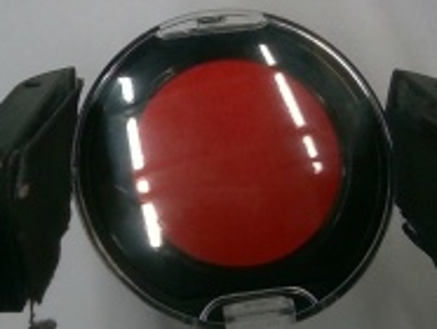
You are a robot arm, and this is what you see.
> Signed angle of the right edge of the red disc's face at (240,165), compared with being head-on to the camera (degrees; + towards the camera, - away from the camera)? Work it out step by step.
Normal (right, down, forward): [0.05, -0.20, -0.98]
Result: -5
